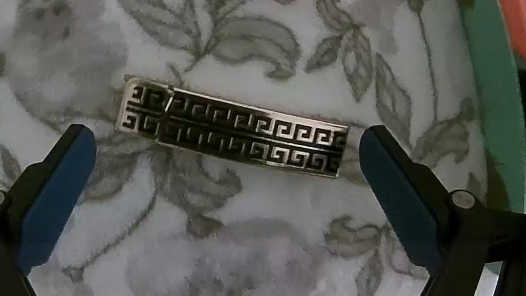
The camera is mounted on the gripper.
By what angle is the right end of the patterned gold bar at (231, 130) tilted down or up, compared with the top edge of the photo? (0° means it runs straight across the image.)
Down by 14 degrees
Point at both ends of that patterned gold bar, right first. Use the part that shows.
(343, 154) and (119, 100)
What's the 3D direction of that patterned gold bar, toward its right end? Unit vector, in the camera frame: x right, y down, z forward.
x=0.95, y=0.22, z=0.21
